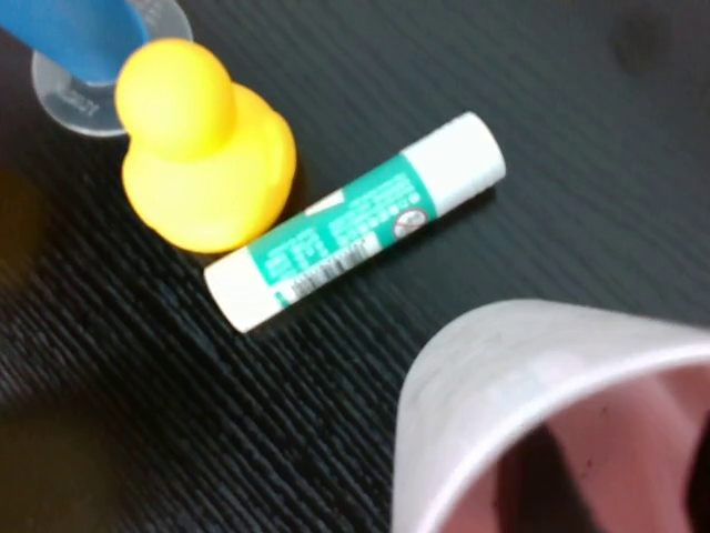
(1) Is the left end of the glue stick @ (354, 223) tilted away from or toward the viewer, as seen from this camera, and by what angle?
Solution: 8° toward
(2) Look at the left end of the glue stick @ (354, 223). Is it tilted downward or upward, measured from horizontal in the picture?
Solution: down
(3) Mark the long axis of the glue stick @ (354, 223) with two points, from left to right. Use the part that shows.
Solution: (218, 306) and (493, 137)
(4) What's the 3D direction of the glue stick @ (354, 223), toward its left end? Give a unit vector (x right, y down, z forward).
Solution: [-0.84, 0.53, -0.10]
